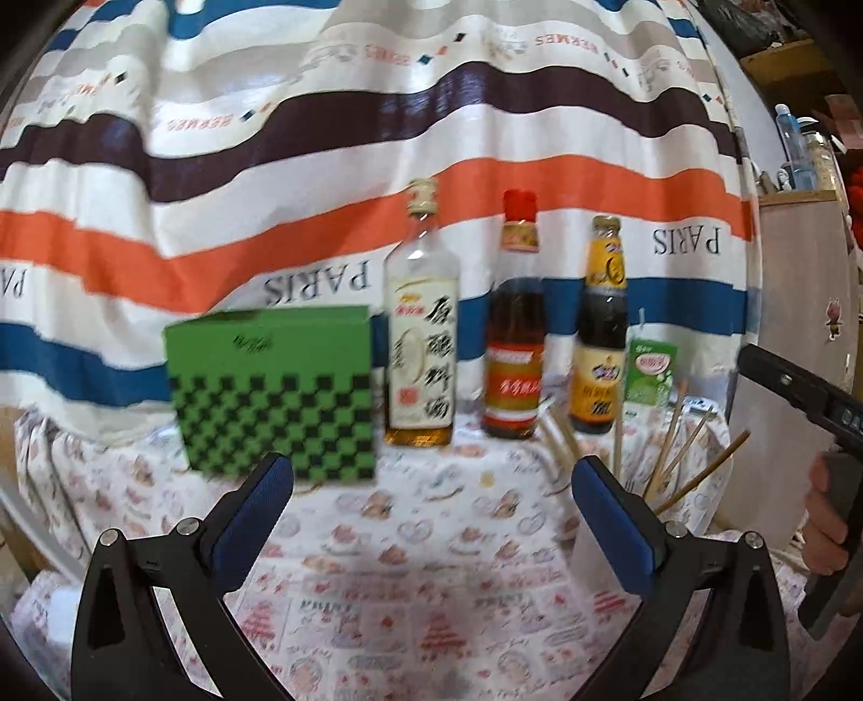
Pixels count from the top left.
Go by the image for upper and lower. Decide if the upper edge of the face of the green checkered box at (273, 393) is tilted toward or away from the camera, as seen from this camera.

Toward the camera

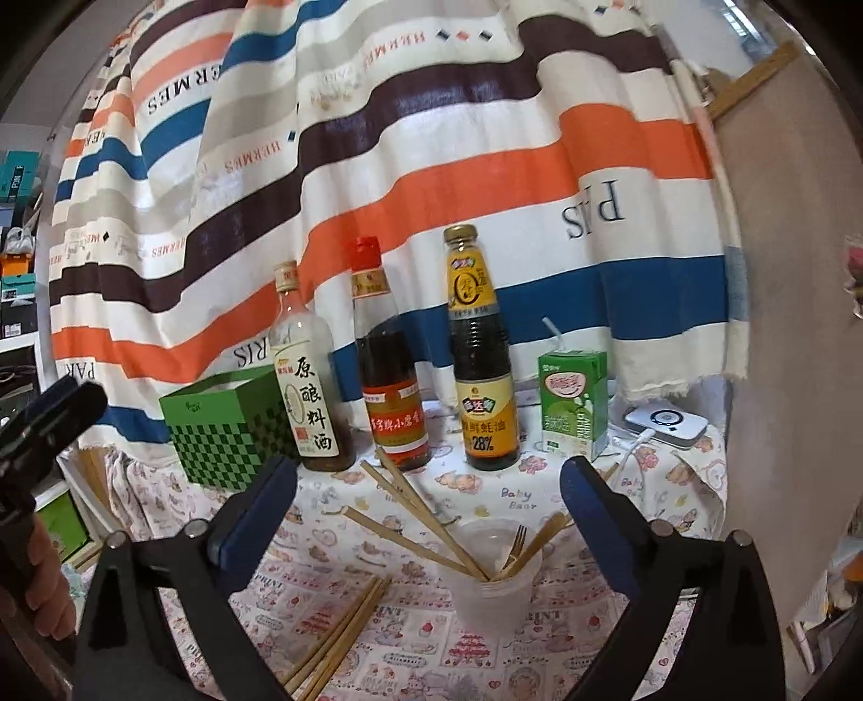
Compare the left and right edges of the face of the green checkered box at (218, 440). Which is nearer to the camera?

The right edge

